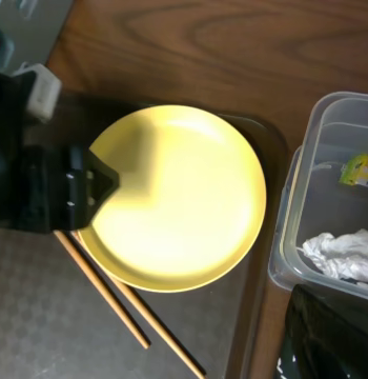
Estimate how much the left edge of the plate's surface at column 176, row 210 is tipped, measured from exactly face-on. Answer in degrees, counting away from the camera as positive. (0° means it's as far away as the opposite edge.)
5

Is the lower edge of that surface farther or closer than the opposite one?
closer

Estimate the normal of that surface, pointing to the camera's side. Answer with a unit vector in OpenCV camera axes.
(-0.06, -0.26, -0.97)

